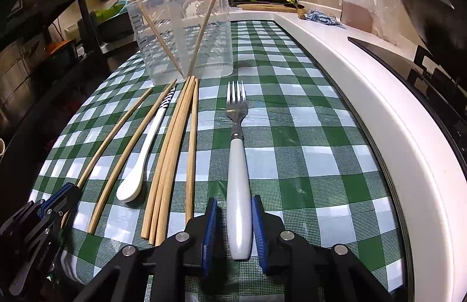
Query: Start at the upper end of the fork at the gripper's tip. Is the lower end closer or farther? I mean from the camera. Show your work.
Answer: Ends: lower [238, 259]; upper [236, 81]
Axis, upper to lower (right, down, forward): x=0.00, y=0.74, z=-0.68
Result: Closer.
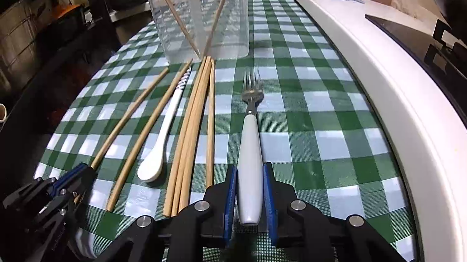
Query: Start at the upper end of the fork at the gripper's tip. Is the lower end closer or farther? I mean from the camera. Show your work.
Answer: Ends: lower [249, 225]; upper [252, 70]
Axis, upper to lower (right, down, forward): x=-0.09, y=0.62, z=-0.78
Result: Closer.
